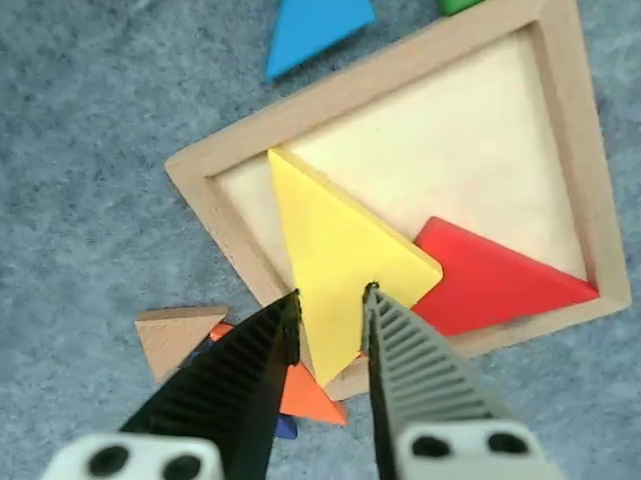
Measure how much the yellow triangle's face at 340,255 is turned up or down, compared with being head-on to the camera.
30° down

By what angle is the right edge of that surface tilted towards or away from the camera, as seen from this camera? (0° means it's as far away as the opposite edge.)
1° towards

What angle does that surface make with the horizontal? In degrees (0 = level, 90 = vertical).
4°

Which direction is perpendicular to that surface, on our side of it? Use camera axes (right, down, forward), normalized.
(-0.05, 0.47, -0.88)

